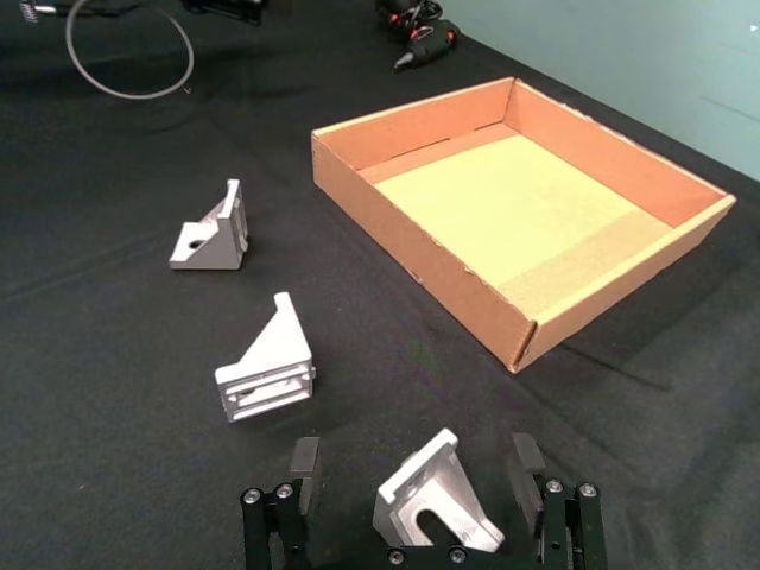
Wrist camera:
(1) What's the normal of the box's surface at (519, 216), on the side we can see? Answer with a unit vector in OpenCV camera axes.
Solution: x=0.08, y=-0.68, z=-0.73
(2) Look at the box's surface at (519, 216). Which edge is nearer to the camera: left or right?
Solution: left
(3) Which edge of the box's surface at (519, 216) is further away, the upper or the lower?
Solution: upper
